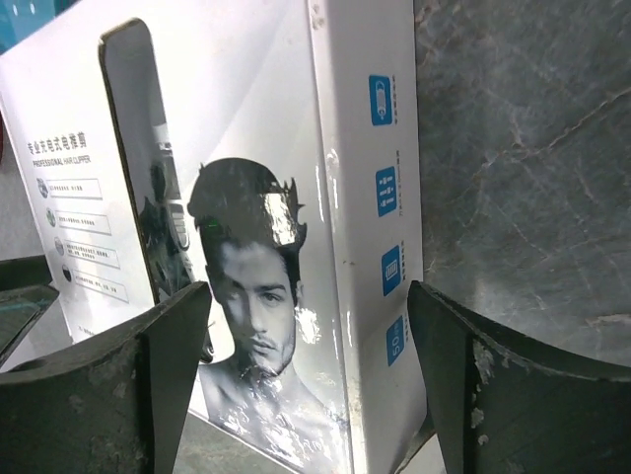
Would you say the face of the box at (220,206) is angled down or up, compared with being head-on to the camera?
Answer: Down
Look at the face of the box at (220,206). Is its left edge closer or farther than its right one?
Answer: Farther
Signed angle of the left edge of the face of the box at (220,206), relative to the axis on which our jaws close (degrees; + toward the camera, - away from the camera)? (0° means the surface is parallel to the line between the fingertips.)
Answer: -37
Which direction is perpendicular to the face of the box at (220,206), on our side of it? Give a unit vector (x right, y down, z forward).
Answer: x=-0.59, y=0.27, z=-0.76
